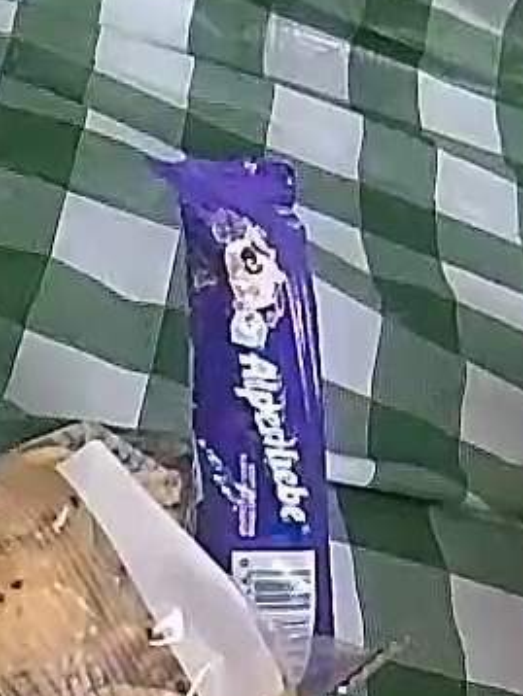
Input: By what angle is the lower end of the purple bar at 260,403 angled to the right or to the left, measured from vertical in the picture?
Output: 6° to the right.
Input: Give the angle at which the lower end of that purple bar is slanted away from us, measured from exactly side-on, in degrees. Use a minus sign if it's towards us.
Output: -2
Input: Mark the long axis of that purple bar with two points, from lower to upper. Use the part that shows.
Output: 278,656 and 227,152
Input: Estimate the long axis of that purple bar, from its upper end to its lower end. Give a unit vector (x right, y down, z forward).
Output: x=0.10, y=0.99, z=-0.08
